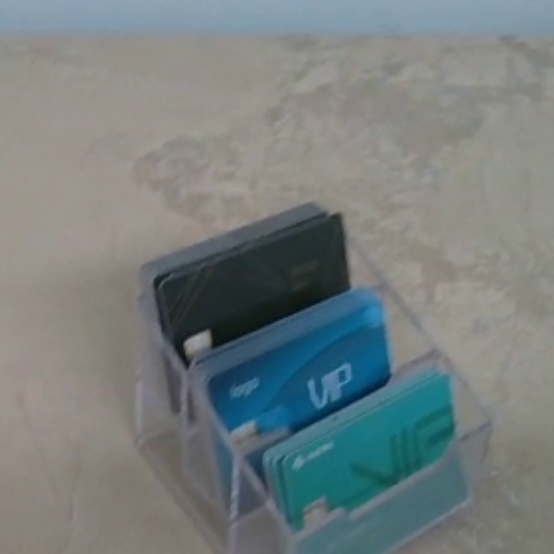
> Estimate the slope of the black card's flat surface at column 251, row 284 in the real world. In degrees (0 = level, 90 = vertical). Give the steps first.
Normal (right, down, forward): (0.66, 0.08, -0.75)
Up: (0.28, -0.70, -0.65)
Result: 52 degrees
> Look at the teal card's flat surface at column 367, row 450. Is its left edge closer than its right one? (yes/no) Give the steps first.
Normal (right, down, forward): (0.66, 0.03, -0.75)
Result: yes
